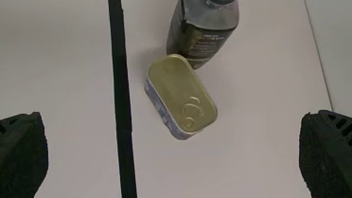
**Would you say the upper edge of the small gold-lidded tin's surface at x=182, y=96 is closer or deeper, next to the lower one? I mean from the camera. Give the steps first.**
Normal (right, down, forward): [0.16, -0.30, -0.94]
Result: deeper

